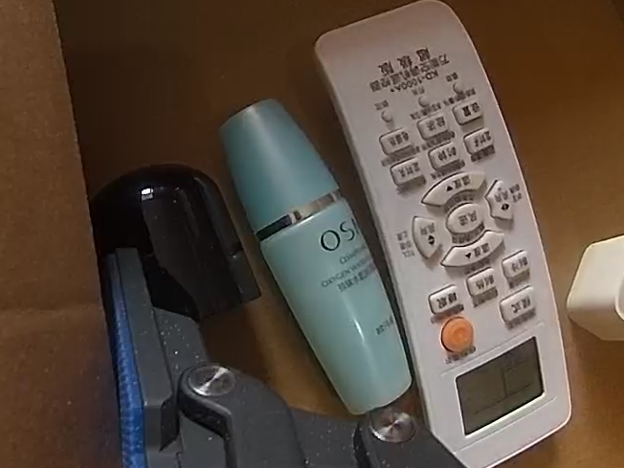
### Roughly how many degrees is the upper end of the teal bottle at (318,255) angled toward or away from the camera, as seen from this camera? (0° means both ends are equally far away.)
0°.

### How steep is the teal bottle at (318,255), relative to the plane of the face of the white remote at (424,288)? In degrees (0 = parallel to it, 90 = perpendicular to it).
6°.

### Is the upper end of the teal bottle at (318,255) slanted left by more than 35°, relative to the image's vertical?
No.

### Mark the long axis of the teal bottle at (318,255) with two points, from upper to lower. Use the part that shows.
(245,108) and (382,406)

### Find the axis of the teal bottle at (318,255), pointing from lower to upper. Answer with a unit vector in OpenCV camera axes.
(-0.45, -0.89, 0.03)

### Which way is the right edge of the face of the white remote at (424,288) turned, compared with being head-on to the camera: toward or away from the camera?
Away.

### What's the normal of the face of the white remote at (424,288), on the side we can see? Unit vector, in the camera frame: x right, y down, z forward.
(0.20, -0.02, -0.98)

